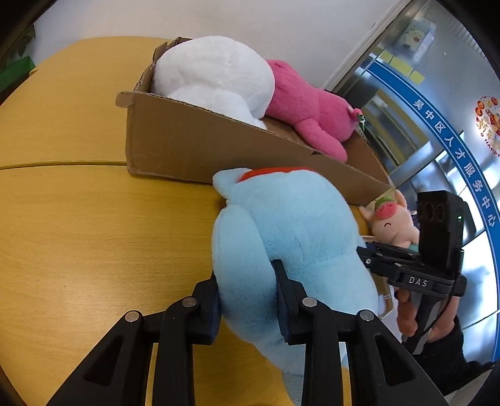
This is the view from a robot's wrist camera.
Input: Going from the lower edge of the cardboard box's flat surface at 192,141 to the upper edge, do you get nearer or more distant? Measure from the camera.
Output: nearer
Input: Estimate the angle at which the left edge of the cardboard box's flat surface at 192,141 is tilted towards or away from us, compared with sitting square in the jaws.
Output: 8 deg towards
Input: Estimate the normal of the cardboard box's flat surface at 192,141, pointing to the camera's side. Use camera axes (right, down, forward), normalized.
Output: (0.14, 0.86, -0.49)
